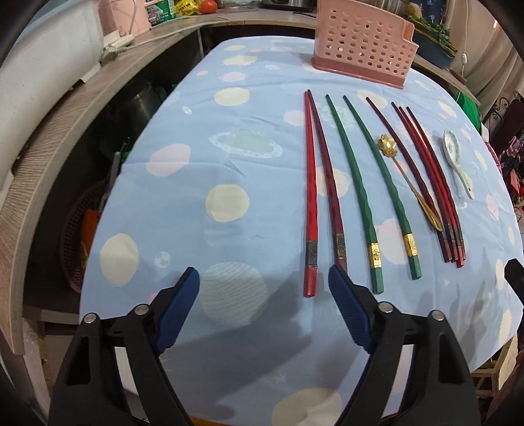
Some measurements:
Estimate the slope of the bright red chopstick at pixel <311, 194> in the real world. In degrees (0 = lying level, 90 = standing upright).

0°

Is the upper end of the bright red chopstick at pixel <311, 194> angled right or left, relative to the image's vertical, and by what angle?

1° left

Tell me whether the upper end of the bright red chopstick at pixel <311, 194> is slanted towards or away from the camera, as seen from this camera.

Away from the camera

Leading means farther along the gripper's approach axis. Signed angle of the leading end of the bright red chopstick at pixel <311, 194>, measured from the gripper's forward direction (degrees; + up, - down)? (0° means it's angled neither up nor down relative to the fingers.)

49

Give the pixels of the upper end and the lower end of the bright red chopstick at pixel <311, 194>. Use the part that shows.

<305, 91> and <309, 297>

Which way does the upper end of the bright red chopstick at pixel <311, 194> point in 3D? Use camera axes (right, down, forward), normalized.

[0.11, -0.90, 0.43]

